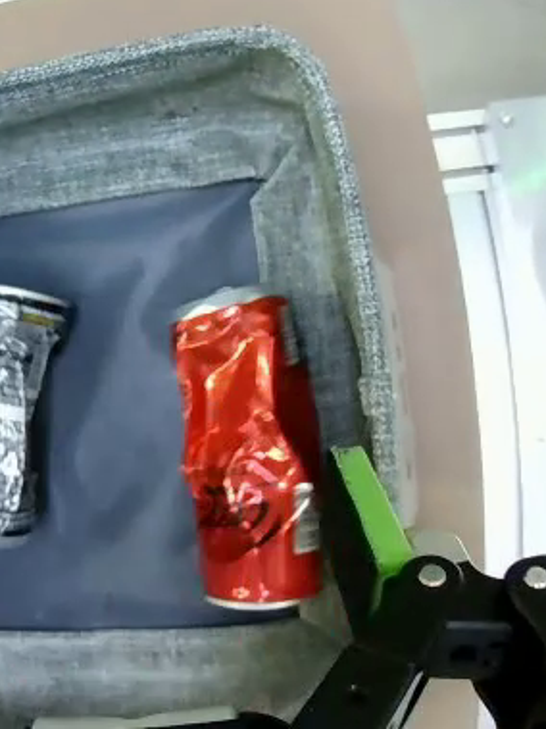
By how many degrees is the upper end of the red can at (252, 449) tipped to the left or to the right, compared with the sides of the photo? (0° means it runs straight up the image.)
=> 6° left
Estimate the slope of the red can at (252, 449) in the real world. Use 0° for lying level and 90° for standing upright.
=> 3°
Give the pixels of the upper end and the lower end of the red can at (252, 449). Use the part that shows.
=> (231, 289) and (266, 609)
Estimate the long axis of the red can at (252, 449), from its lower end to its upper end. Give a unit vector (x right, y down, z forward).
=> (-0.14, -0.99, -0.01)
